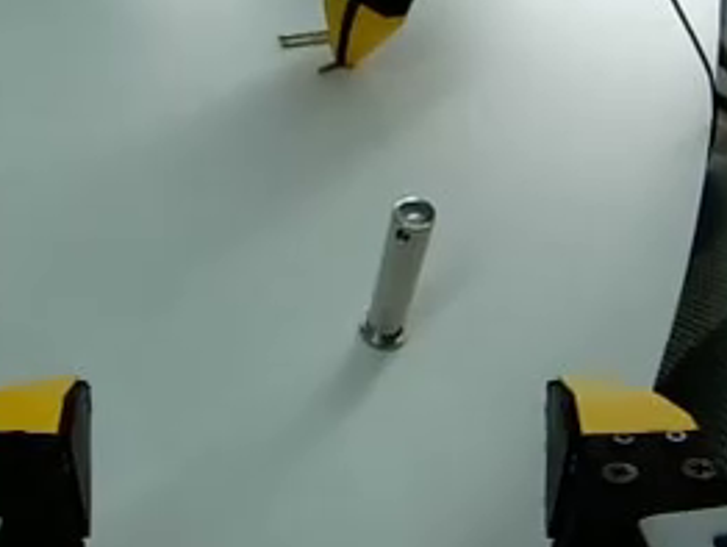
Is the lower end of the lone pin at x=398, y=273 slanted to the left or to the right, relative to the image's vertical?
left
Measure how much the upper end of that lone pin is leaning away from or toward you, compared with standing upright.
0 degrees
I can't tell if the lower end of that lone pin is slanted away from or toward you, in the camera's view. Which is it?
away
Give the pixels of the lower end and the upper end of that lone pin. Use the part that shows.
x=376, y=348 and x=419, y=197
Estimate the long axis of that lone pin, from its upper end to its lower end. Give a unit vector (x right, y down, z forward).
x=-0.14, y=0.65, z=0.75
